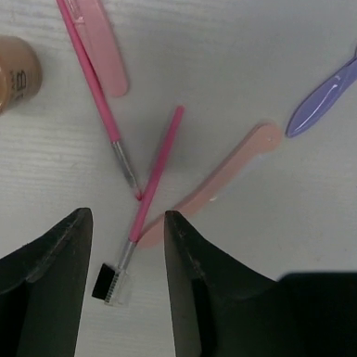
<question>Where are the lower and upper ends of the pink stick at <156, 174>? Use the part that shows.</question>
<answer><131, 241> and <181, 106></answer>
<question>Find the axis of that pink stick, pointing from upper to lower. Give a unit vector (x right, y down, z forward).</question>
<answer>(-0.35, 0.89, 0.28)</answer>
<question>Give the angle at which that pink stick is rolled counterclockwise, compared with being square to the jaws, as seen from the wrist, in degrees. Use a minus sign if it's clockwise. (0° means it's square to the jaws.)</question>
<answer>-21</answer>
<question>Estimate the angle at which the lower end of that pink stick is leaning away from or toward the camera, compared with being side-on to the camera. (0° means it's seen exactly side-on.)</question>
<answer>18 deg away.</answer>
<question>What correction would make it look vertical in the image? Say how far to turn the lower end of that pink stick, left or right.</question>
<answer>Turn it 20 deg right.</answer>
